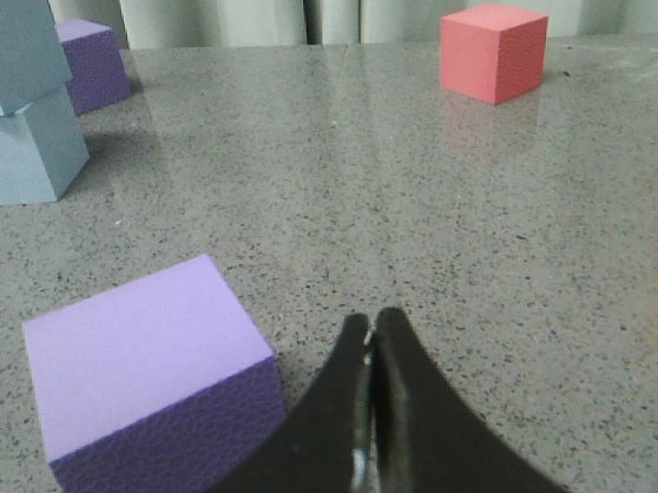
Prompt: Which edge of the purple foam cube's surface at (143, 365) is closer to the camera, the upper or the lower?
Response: Lower

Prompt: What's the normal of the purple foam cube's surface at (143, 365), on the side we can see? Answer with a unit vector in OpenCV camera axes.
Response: x=-0.08, y=-0.80, z=-0.60

